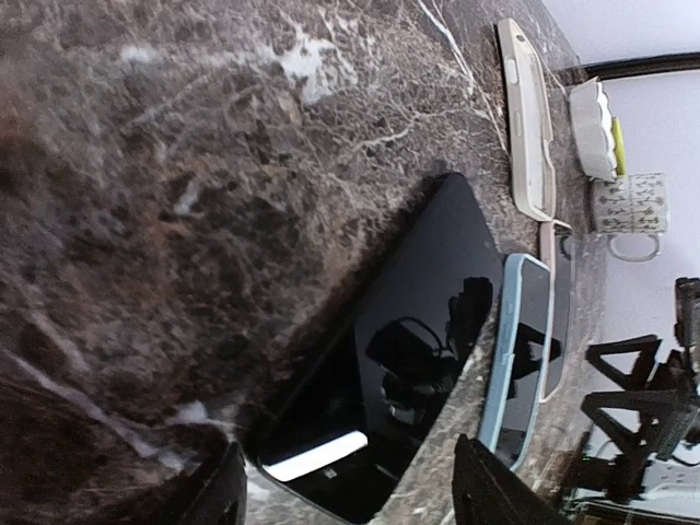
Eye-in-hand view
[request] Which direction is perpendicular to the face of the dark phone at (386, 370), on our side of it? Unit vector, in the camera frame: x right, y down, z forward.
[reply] [0.68, 0.03, -0.73]
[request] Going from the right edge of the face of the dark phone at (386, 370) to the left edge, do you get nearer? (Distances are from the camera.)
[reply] Yes.
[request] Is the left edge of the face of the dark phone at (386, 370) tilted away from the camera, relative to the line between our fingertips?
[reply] No.
